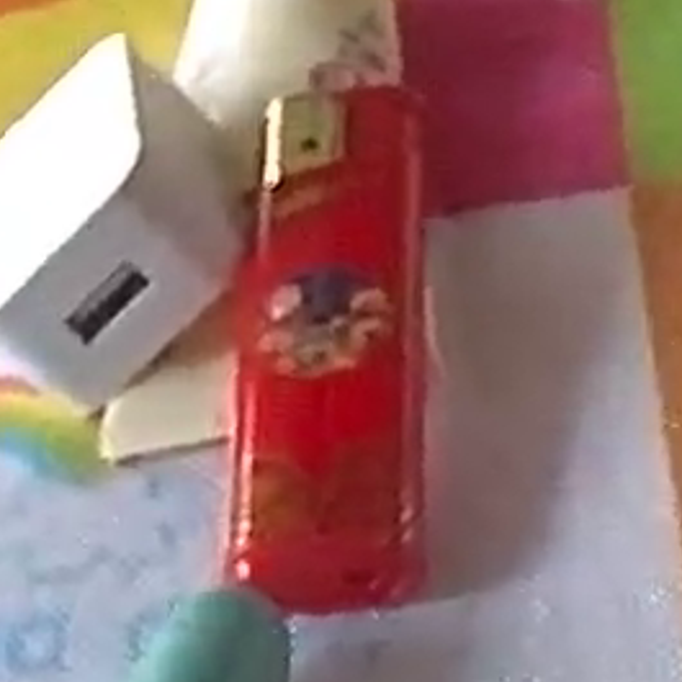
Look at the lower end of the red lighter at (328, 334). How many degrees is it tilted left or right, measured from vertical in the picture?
Left by 2 degrees
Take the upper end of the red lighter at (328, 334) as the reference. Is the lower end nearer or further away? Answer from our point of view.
Nearer
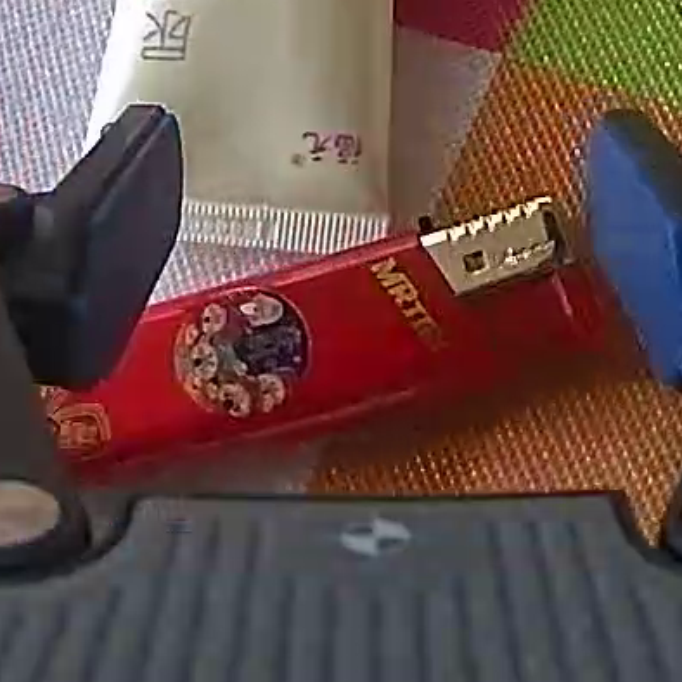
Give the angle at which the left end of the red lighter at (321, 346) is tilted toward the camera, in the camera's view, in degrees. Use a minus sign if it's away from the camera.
-6
